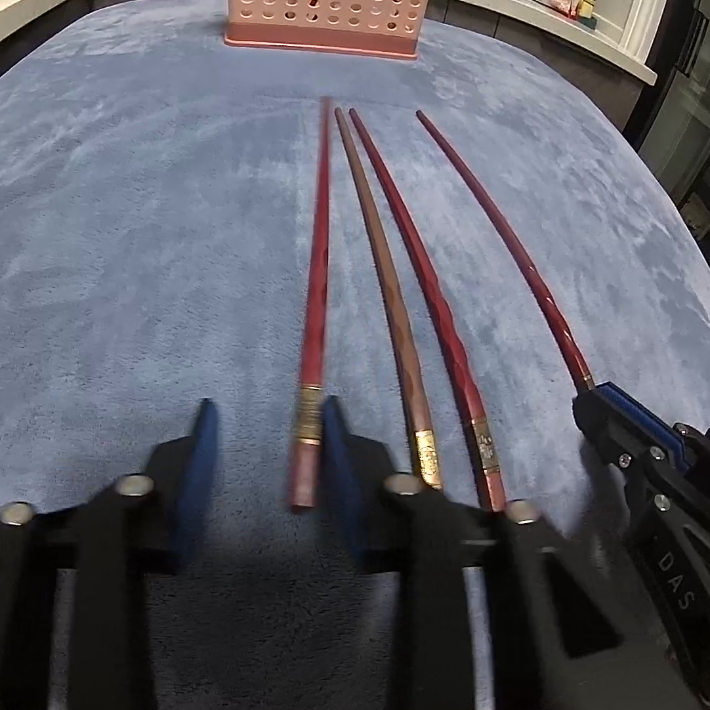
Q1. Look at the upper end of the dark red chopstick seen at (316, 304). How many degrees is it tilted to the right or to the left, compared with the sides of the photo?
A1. To the right by 4 degrees.

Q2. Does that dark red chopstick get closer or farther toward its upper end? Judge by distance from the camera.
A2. Farther.

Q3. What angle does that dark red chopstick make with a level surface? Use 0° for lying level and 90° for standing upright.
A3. 0 degrees.

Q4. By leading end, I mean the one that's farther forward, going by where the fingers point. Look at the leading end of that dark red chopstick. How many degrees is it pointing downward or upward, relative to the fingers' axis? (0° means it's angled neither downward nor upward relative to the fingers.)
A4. Upward by 40 degrees.

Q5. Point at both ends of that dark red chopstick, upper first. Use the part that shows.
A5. (325, 98) and (298, 511)

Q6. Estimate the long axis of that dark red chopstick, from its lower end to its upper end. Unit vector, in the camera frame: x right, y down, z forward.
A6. (0.01, -0.88, 0.47)

